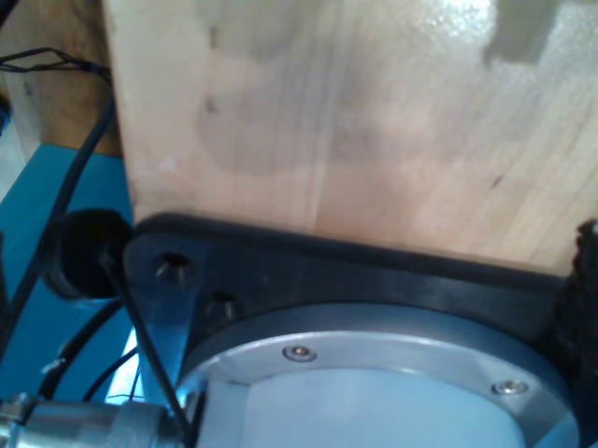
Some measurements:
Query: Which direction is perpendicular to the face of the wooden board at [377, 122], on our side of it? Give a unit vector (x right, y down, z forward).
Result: [-0.10, 0.71, -0.70]
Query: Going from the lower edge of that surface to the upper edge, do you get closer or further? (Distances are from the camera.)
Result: Closer
